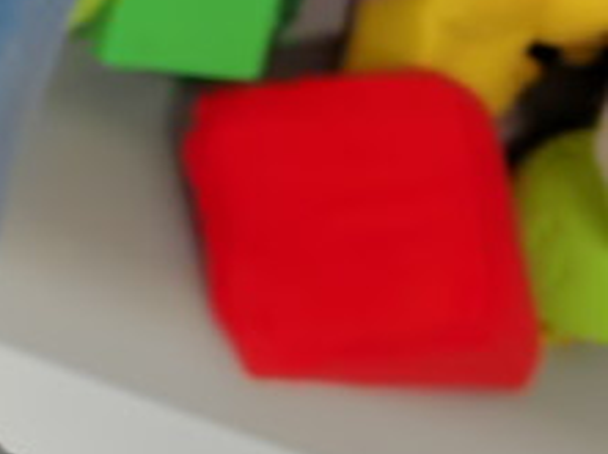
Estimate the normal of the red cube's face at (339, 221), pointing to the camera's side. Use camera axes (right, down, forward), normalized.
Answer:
[-0.05, -0.16, -0.99]
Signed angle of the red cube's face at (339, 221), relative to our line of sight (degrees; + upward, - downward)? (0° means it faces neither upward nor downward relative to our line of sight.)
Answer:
9
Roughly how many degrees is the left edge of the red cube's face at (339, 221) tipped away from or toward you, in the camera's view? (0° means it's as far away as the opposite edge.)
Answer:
2 degrees away
